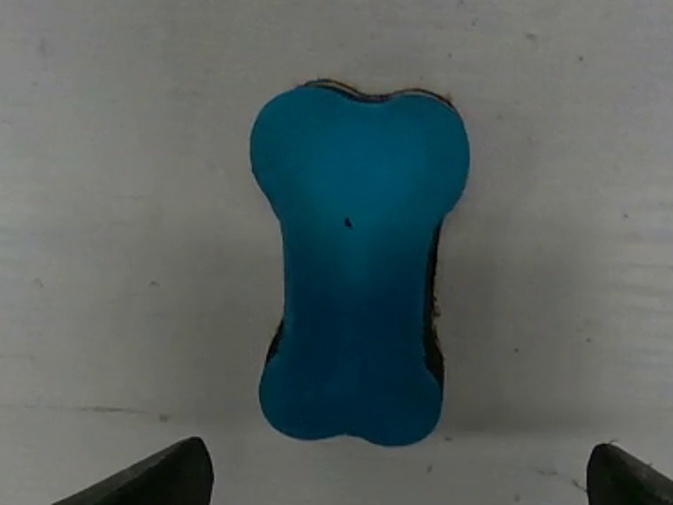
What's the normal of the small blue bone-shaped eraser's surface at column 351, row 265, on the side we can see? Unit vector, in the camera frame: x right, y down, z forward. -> [-0.12, 0.32, -0.94]
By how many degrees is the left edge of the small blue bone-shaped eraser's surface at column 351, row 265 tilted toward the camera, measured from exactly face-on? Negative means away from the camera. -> -6
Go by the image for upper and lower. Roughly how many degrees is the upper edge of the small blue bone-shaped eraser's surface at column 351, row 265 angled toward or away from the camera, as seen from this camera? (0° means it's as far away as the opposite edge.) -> Toward the camera by 20°.
